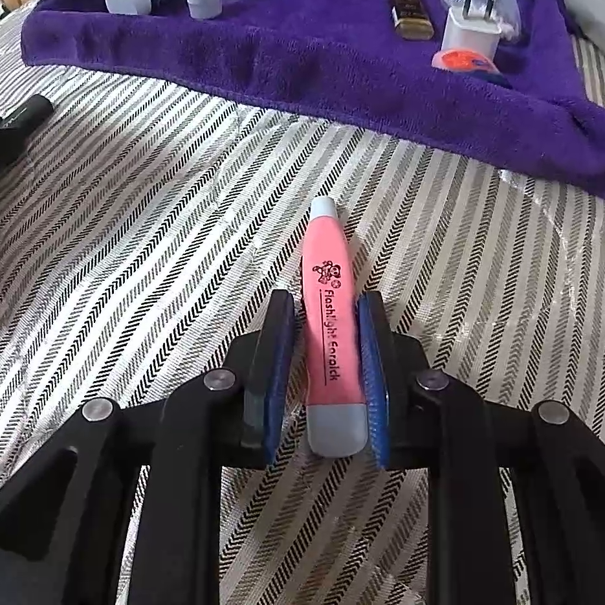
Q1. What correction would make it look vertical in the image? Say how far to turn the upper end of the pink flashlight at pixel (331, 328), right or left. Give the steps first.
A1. Ends: upper (324, 196); lower (337, 458)
Result: turn it 3° right

